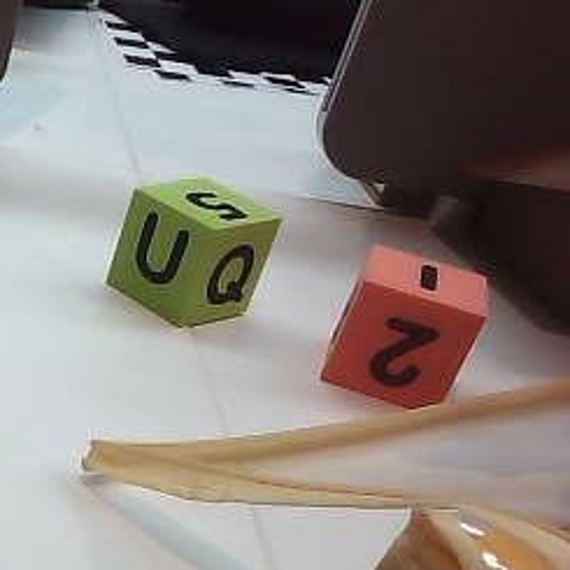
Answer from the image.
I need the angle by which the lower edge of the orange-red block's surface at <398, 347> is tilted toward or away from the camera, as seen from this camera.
24 deg away

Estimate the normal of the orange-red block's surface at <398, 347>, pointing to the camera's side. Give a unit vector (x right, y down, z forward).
x=-0.13, y=0.36, z=-0.92

